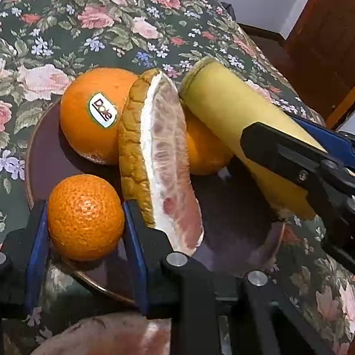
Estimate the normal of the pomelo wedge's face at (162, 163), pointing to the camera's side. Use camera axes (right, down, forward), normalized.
(0.74, -0.04, -0.67)
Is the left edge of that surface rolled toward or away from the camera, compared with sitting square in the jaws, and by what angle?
toward by 28°
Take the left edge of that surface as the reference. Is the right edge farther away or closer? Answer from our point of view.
farther away
